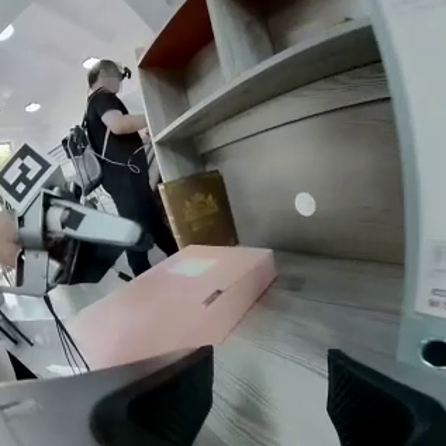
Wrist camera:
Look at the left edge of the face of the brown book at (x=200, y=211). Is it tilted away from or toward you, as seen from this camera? toward
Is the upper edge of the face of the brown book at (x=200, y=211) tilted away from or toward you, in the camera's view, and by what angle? 1° toward
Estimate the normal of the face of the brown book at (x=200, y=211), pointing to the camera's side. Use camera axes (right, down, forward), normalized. (0.50, 0.06, -0.86)
